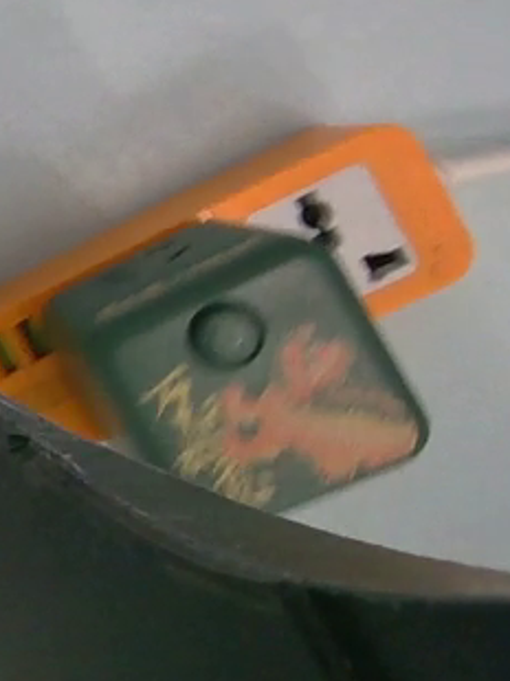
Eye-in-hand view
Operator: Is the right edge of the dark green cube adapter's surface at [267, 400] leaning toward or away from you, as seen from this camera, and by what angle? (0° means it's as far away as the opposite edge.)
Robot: 22° away from me
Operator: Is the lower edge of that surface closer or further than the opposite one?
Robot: Further
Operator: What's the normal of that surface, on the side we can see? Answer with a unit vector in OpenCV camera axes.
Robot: [0.37, 0.14, -0.92]
